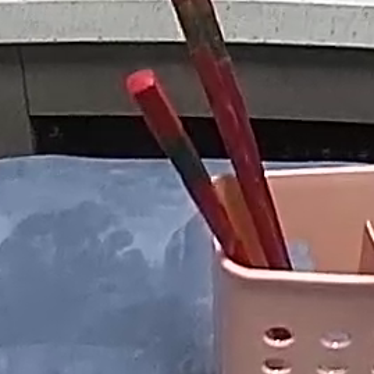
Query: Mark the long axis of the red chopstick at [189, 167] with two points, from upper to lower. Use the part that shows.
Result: [135, 71] and [242, 263]
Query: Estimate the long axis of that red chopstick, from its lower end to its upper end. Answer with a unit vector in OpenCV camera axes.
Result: (-0.34, -0.60, -0.73)
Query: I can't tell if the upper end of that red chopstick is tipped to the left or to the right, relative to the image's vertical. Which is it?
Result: to the left
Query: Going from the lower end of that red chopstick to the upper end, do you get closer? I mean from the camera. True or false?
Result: true
